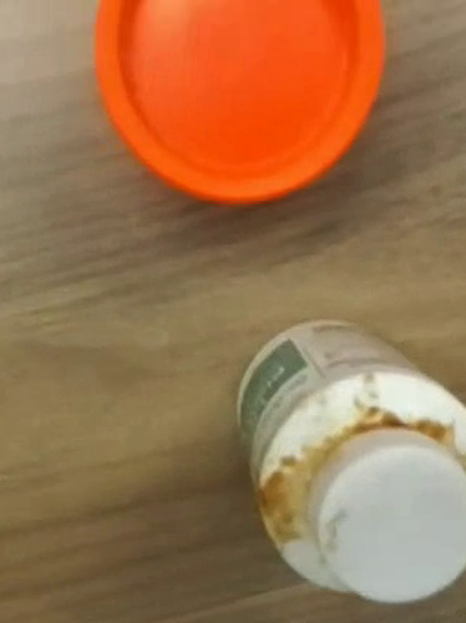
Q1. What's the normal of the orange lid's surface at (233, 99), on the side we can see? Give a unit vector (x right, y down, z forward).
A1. [-0.02, 0.06, -1.00]

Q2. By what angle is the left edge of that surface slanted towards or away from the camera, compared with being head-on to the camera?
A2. Away by 1°.

